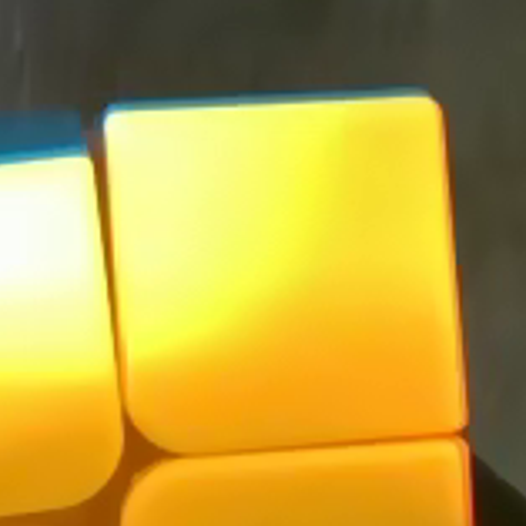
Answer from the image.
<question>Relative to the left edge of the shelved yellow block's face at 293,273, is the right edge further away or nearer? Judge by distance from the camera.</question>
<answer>Further away.</answer>
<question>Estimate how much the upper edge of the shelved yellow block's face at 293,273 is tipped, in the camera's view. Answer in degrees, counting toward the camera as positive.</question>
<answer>4</answer>
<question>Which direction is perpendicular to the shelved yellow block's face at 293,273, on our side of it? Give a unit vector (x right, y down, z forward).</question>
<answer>x=0.18, y=0.06, z=-0.98</answer>
